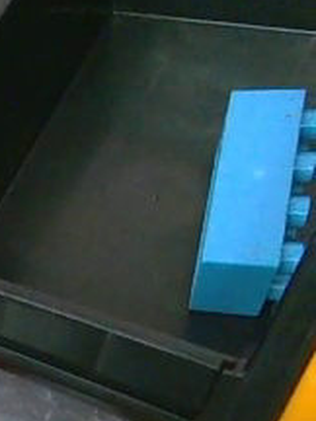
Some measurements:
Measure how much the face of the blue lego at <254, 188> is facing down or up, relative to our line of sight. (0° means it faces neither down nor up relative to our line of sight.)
35° up

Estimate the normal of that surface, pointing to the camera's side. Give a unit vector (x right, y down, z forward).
(0.01, -0.56, -0.83)

